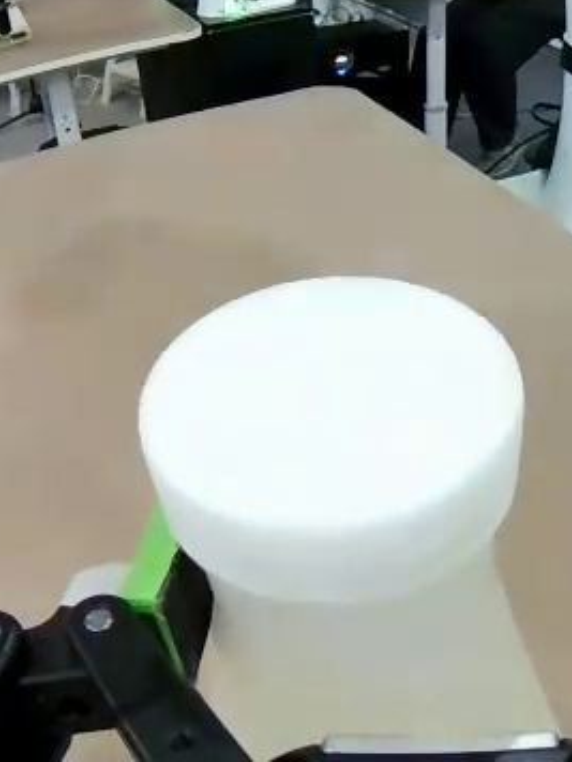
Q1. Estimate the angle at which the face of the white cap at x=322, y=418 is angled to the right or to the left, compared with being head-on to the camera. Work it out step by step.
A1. Normal (right, down, forward): x=-0.17, y=-0.73, z=-0.66
Result: 11 deg left

